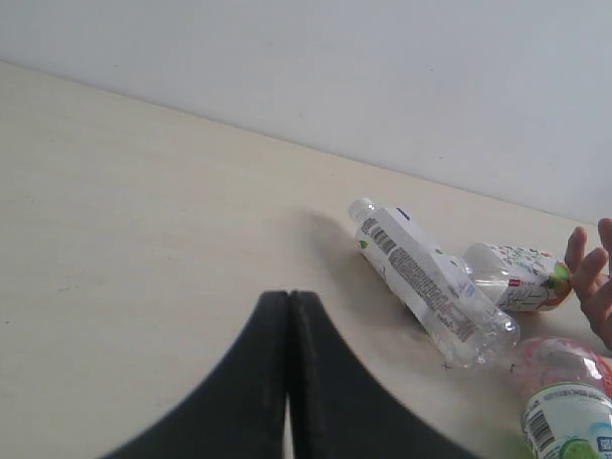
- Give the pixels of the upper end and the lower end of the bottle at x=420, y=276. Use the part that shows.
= x=354, y=202 and x=495, y=361
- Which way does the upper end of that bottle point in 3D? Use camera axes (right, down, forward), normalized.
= (-0.45, -0.63, 0.63)
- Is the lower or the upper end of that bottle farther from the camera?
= Upper
